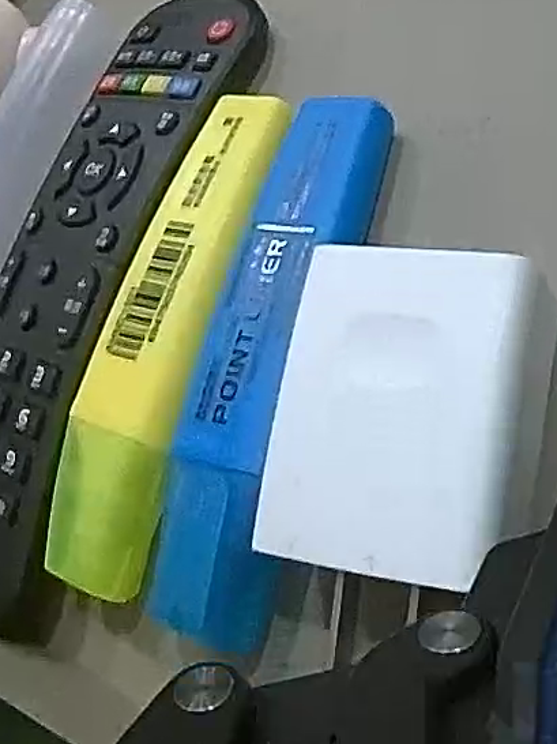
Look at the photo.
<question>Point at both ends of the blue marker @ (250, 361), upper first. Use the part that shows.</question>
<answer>(350, 91) and (184, 639)</answer>
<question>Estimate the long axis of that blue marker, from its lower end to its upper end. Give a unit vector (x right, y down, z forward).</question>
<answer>(0.30, -0.93, 0.22)</answer>
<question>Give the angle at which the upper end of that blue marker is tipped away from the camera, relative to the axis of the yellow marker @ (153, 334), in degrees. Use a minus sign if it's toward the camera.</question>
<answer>1</answer>
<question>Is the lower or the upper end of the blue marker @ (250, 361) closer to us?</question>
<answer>lower</answer>
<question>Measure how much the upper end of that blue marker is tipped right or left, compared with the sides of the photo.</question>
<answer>17° right</answer>
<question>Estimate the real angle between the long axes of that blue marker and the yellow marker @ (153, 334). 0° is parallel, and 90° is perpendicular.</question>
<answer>1°</answer>
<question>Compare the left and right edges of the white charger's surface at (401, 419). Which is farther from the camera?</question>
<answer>left</answer>
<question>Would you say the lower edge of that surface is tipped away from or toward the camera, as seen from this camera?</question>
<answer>toward</answer>
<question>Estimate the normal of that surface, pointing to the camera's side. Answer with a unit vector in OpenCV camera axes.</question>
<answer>(-0.49, -0.33, -0.81)</answer>
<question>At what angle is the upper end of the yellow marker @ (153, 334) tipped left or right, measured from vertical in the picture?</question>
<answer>19° right</answer>
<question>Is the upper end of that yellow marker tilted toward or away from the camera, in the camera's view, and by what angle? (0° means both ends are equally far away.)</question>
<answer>12° away</answer>
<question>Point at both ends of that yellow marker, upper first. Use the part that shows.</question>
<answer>(257, 87) and (83, 592)</answer>
